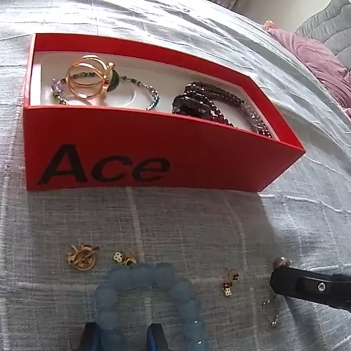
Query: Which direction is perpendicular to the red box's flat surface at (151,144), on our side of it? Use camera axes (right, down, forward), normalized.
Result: x=0.29, y=0.79, z=-0.54
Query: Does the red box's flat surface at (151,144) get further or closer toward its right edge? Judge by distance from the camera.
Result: further
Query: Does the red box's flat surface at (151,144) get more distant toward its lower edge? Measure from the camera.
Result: yes
